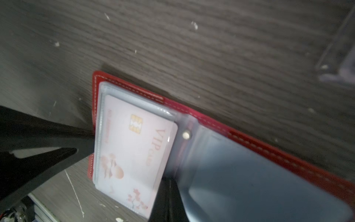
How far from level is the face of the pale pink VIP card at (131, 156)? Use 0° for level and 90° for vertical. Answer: 5 degrees.
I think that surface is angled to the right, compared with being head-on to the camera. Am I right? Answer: No.
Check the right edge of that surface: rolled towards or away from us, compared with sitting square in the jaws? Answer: Towards.
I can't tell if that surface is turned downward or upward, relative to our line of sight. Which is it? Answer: Down.
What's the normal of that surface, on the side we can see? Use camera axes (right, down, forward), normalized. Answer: x=-0.24, y=0.21, z=-0.95
